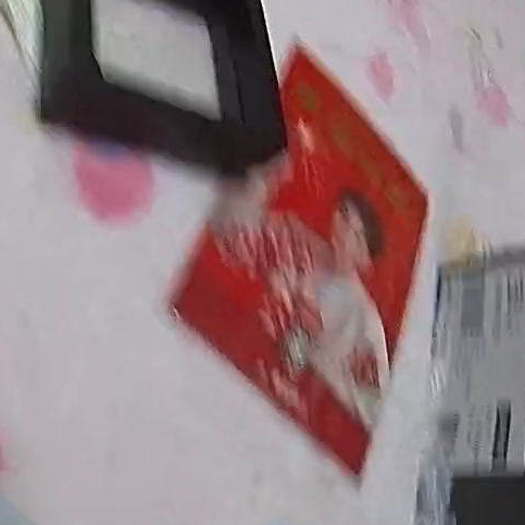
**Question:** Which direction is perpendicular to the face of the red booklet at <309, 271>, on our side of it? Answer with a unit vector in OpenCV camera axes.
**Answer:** x=0.71, y=-0.25, z=-0.65

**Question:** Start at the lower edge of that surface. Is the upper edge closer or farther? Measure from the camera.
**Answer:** Farther

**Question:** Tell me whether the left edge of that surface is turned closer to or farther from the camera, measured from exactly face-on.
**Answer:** Closer to the camera

